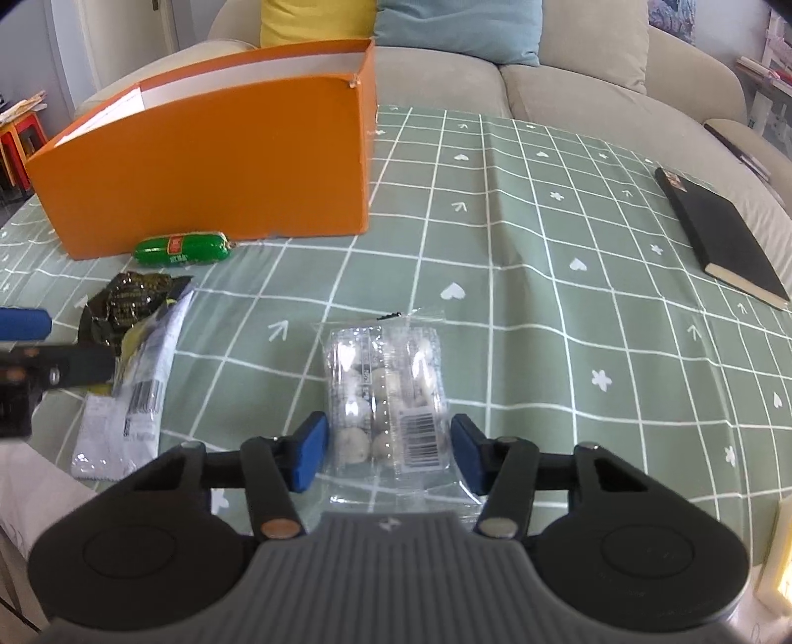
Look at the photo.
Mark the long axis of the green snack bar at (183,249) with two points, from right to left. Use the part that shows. (233,244) and (133,255)
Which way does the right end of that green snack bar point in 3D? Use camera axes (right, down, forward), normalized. (1.00, -0.01, 0.05)
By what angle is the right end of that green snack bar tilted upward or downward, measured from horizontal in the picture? 6° up
